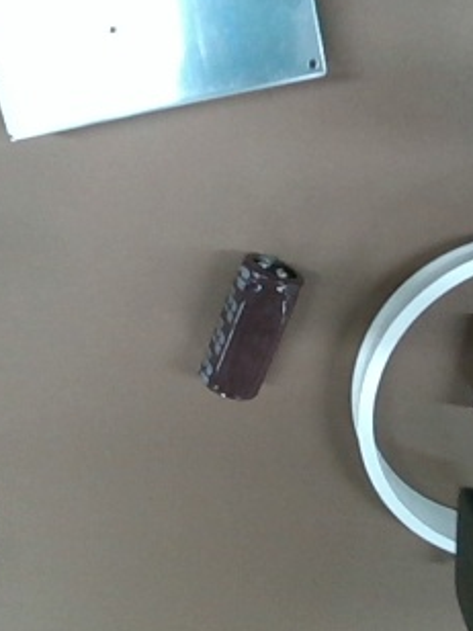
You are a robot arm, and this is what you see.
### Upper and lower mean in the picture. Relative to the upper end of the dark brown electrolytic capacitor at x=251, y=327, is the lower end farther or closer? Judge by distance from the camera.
farther

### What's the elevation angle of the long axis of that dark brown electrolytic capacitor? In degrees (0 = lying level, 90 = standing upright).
3 degrees

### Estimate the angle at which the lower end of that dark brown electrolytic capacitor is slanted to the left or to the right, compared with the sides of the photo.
left by 22 degrees

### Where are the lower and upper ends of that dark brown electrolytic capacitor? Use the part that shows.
x=222, y=396 and x=278, y=259

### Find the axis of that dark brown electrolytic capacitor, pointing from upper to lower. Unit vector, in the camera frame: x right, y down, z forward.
[-0.36, 0.89, 0.30]

